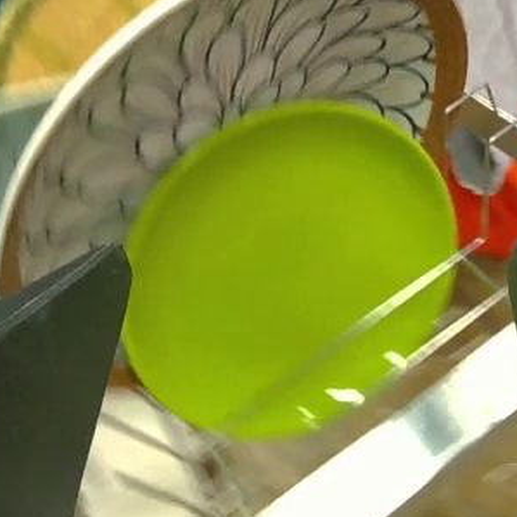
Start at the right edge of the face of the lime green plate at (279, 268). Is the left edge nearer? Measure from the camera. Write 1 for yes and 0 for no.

1

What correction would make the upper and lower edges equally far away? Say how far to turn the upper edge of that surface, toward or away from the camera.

turn it away from the camera by 19 degrees

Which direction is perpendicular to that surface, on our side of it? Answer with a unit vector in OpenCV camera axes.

x=0.29, y=0.29, z=-0.91

